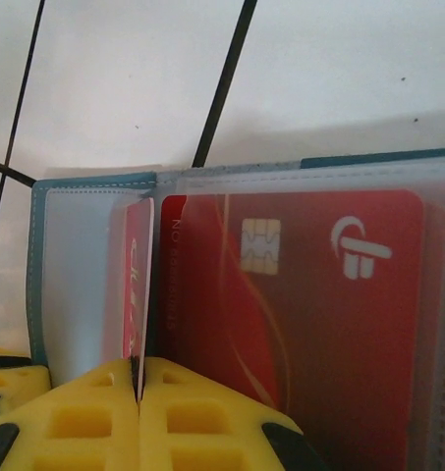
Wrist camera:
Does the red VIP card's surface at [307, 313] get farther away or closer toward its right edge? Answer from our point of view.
closer
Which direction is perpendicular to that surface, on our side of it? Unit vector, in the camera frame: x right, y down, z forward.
[-0.51, -0.02, -0.86]
